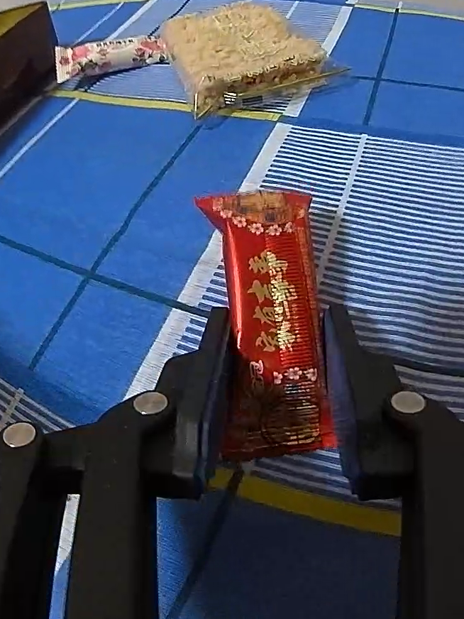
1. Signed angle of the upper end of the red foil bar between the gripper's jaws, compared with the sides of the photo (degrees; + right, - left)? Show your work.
Ends: upper (260, 191); lower (289, 457)
Result: -6
